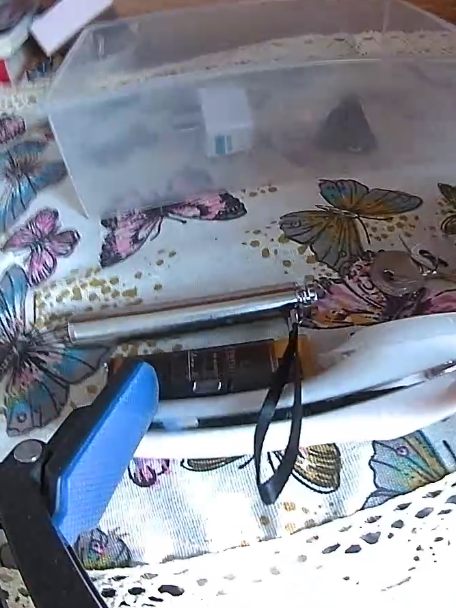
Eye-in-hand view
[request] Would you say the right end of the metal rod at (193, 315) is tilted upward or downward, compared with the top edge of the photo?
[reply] upward
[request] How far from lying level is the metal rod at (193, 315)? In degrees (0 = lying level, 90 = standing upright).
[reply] 5°
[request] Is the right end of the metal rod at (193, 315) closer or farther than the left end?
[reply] closer
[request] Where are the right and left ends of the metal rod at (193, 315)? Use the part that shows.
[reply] (321, 290) and (66, 336)
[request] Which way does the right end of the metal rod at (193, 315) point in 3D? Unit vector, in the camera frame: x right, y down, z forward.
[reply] [0.98, -0.19, -0.11]
